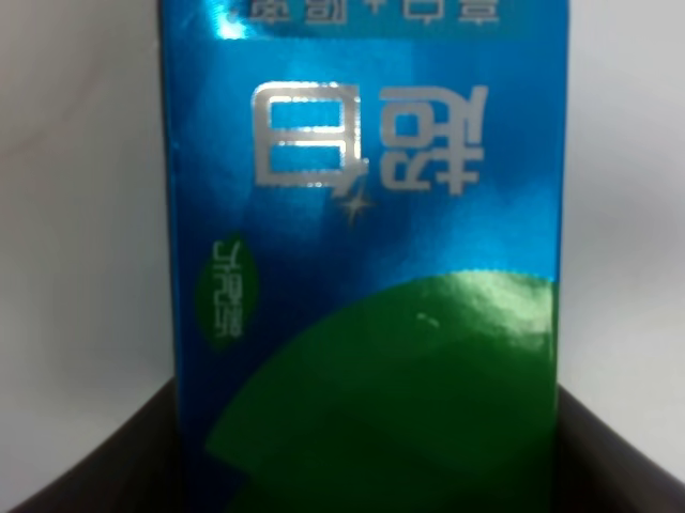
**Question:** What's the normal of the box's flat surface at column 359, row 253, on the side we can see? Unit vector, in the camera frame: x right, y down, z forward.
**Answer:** [0.02, 0.11, -0.99]

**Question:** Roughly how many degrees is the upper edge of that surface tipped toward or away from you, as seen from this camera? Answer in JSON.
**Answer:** {"direction": "toward", "degrees": 6}

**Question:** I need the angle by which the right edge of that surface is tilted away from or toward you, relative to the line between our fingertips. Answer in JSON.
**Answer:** {"direction": "none", "degrees": 0}

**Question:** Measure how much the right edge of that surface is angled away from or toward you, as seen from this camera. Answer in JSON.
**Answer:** {"direction": "away", "degrees": 3}

